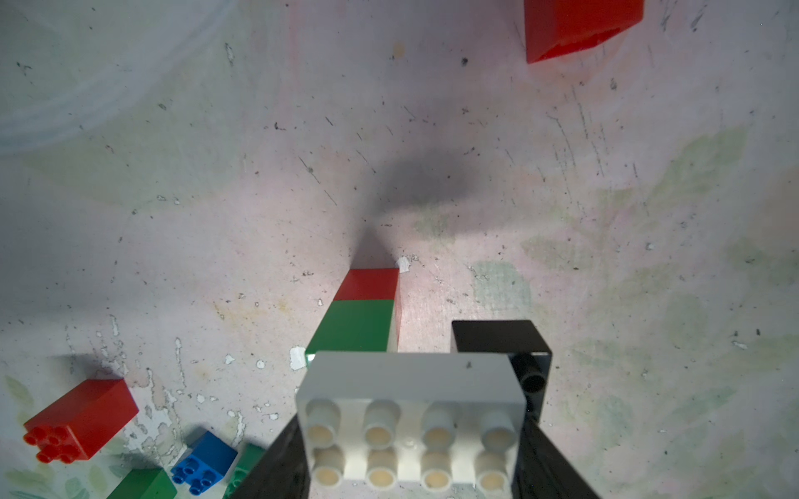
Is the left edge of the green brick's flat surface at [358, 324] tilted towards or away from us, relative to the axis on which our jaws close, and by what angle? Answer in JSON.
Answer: {"direction": "away", "degrees": 2}
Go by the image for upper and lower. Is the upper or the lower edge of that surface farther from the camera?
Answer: Upper.
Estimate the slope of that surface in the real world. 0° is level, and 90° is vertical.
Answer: 86 degrees.
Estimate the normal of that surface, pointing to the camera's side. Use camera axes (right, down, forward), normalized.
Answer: (-0.04, -0.92, -0.38)
